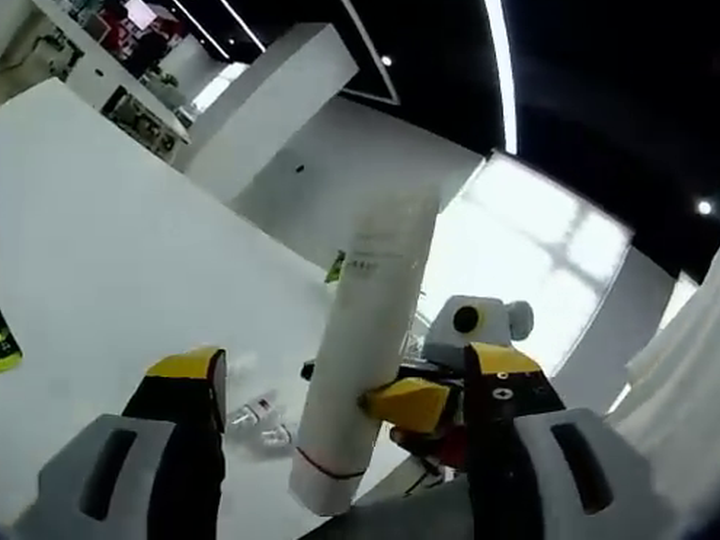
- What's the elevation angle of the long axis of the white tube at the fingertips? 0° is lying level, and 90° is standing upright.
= 63°.
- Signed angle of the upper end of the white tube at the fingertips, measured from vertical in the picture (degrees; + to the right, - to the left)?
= 17
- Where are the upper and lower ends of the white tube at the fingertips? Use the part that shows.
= (404, 184) and (305, 510)
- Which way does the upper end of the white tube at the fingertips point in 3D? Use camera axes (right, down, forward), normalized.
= [0.26, -0.96, 0.10]
